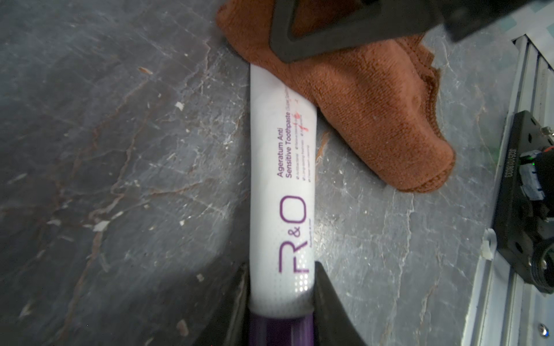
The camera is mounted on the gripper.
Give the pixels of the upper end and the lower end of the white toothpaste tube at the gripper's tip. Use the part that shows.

(282,64) and (282,345)

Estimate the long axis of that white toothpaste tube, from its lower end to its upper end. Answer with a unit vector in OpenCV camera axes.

(0.01, -0.91, 0.42)

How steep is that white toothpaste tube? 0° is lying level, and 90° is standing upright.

10°

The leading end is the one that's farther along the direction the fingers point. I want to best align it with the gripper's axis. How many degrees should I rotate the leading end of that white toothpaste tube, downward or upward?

turn it down by 37°

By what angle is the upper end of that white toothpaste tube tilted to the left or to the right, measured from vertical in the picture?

0°

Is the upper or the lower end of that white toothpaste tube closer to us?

lower

